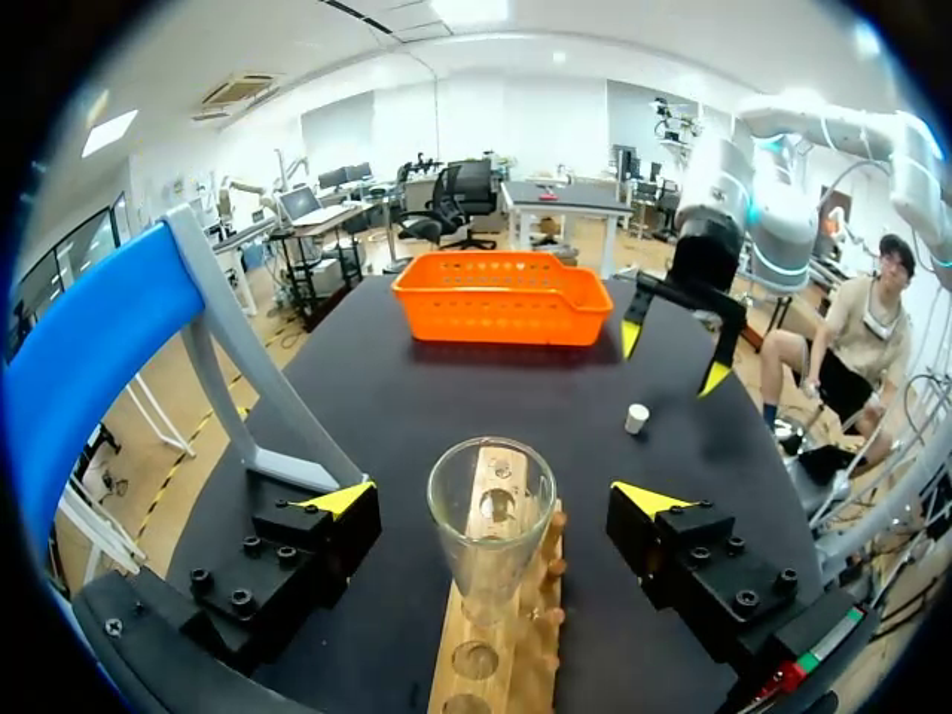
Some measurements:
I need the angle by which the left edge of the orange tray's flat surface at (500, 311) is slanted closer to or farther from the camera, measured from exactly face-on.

Farther by 5 deg.

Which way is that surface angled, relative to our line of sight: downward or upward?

Down.

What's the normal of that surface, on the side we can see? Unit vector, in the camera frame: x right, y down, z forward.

x=-0.13, y=0.72, z=-0.68

